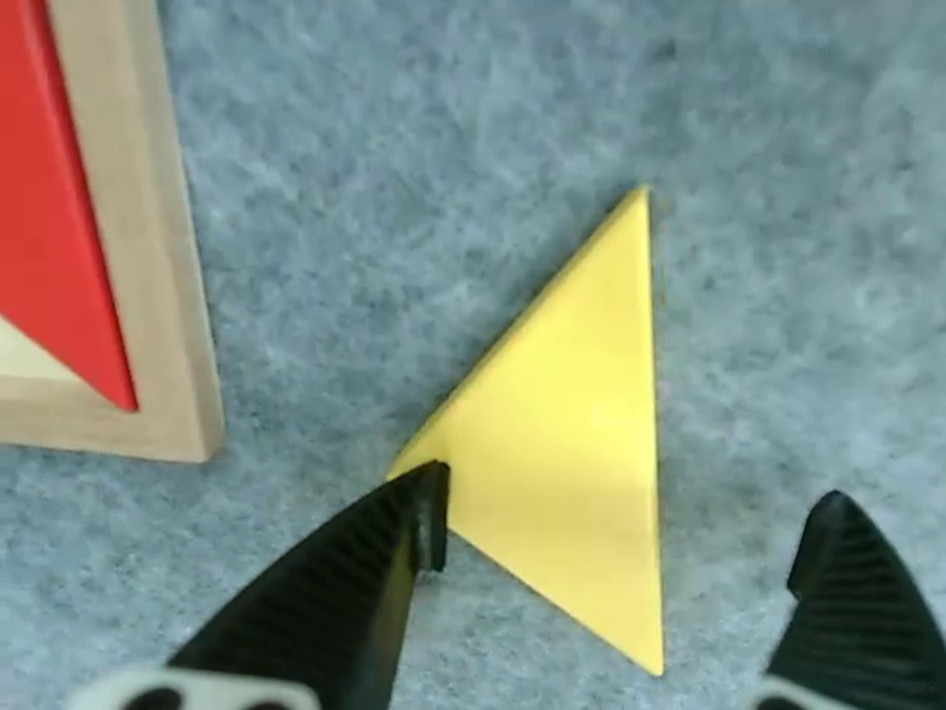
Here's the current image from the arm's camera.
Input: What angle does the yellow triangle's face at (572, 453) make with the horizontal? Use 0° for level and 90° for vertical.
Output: 1 degree.
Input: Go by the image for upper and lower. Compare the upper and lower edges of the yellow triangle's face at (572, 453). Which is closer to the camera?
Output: The upper edge.
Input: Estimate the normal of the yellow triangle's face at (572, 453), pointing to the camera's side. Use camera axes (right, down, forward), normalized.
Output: (-0.13, 0.47, -0.87)
